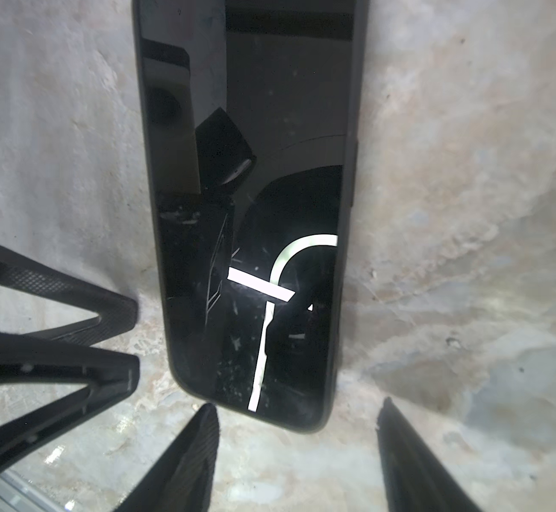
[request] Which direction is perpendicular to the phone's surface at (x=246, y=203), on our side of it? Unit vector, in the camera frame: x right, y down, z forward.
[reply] (-0.37, 0.25, -0.89)
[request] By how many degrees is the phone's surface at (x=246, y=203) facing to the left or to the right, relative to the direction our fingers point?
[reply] 19 deg to the left
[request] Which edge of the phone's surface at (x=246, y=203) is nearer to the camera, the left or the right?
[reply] the right edge
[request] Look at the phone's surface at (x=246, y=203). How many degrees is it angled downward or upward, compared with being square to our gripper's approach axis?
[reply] 11 deg upward
